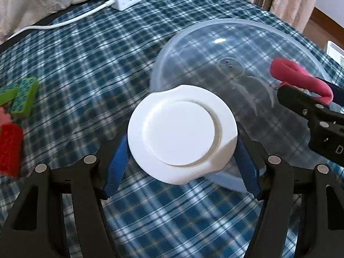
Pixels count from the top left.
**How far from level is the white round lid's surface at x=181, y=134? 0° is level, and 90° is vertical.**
5°.

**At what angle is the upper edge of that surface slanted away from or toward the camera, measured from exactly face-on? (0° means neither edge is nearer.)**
16° away from the camera.

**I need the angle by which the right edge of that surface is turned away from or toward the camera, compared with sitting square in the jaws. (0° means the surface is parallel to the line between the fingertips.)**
0°.

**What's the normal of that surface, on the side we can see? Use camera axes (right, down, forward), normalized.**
(-0.03, -0.31, -0.95)

